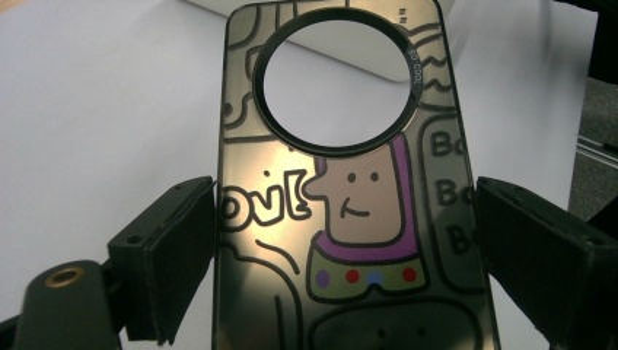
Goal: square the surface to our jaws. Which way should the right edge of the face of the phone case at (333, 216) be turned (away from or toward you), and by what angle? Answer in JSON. {"turn": "away", "degrees": 4}
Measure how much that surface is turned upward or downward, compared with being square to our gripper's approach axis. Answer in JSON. {"direction": "up", "degrees": 34}
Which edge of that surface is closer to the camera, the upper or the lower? lower
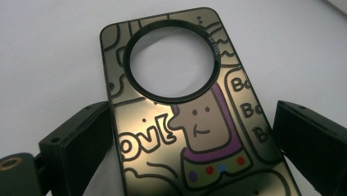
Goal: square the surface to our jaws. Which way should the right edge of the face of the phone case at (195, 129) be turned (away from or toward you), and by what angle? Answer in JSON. {"turn": "toward", "degrees": 1}
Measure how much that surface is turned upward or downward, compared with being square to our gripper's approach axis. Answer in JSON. {"direction": "up", "degrees": 38}
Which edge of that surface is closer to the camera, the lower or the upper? lower
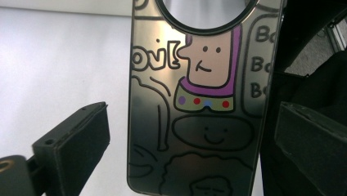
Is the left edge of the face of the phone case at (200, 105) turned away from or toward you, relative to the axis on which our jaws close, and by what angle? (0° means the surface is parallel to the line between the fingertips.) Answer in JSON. {"direction": "away", "degrees": 6}
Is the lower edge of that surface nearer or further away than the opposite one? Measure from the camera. further away
